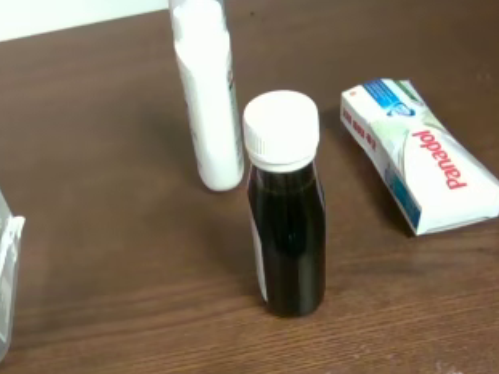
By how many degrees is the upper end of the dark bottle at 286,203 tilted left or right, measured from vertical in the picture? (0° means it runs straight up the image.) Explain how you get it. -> Ends: upper 277,90; lower 294,315
Result: 4° left
